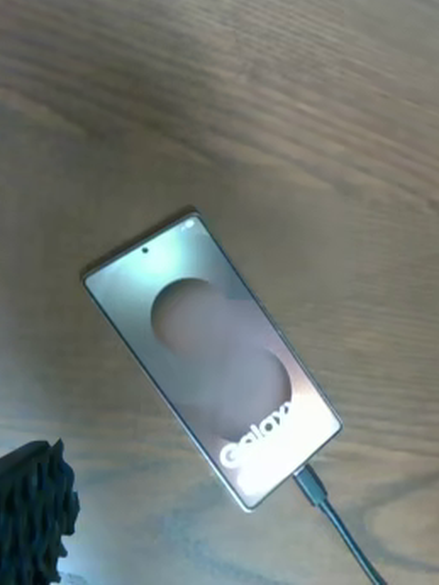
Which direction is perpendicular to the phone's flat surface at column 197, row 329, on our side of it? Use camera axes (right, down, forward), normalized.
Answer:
[0.23, -0.10, -0.97]
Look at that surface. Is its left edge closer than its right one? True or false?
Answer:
True.
